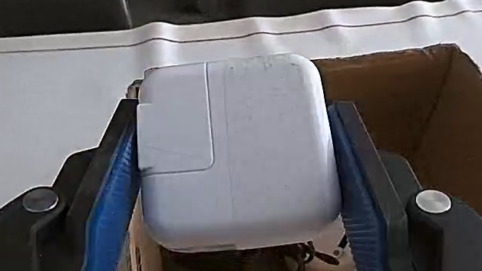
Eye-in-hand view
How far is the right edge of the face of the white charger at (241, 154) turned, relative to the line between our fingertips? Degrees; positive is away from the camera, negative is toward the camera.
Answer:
-5
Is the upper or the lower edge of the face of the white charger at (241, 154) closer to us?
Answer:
lower
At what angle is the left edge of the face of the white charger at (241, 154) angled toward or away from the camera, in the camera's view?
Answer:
away by 3°
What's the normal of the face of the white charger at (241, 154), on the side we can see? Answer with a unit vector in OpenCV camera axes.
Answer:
(-0.06, -0.29, -0.96)
